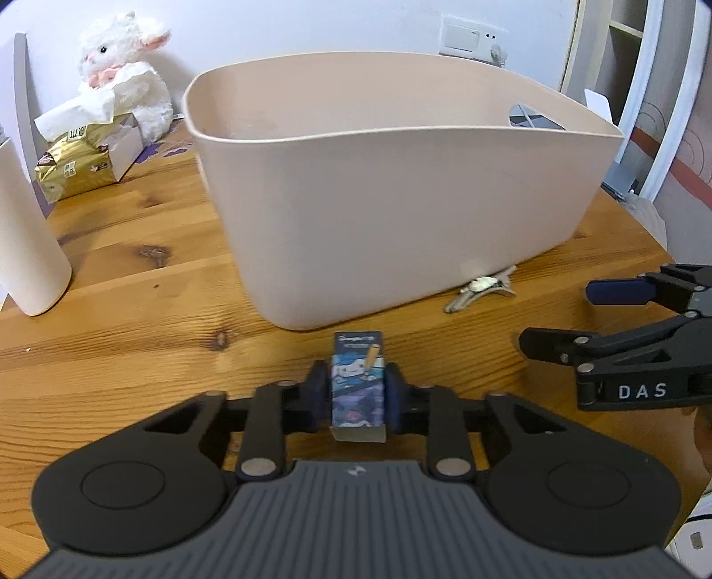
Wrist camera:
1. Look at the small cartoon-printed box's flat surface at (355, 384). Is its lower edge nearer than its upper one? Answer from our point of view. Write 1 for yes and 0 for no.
1
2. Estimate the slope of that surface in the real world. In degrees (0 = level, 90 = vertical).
8 deg
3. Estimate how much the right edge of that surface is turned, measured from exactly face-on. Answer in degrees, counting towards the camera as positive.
4
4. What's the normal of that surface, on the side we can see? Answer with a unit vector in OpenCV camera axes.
[-0.06, -0.74, -0.67]
